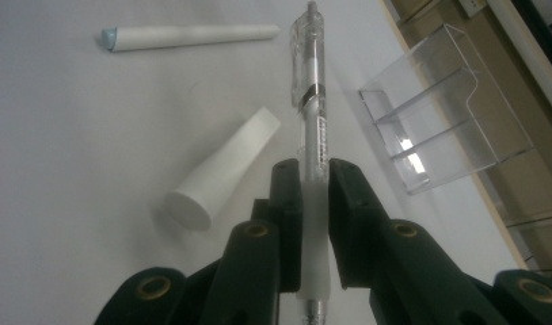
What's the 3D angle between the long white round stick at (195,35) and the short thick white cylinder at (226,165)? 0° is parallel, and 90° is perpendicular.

20 degrees.

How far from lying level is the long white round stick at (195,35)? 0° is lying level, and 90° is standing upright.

0 degrees.

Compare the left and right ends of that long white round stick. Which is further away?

Right.

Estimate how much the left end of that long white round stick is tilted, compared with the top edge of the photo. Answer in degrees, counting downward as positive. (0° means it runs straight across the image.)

3

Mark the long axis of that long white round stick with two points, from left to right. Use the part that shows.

(101,40) and (278,31)

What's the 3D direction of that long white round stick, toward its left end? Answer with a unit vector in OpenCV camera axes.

(-0.64, 0.35, -0.68)

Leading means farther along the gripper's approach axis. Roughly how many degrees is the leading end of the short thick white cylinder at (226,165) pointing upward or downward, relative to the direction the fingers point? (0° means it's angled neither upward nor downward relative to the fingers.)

22 degrees up.

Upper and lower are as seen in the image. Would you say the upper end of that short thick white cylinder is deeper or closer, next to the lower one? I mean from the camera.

Deeper.

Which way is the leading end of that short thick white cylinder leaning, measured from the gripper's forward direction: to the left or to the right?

Right.

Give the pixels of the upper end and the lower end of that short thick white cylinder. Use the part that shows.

(271,113) and (179,222)

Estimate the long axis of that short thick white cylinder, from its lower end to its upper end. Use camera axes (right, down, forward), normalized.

(0.39, -0.60, 0.70)

